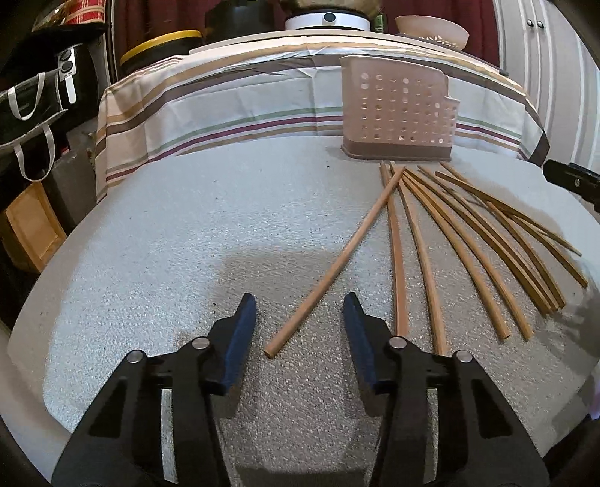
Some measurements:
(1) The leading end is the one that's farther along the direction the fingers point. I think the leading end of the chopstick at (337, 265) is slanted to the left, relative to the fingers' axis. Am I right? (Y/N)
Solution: N
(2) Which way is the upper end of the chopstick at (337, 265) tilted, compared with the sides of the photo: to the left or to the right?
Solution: right
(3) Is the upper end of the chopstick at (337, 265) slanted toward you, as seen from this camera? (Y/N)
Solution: N
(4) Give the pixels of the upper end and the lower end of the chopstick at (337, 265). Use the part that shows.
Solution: (401, 169) and (267, 356)
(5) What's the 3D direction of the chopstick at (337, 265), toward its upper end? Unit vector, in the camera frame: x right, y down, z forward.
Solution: [0.56, -0.59, 0.58]
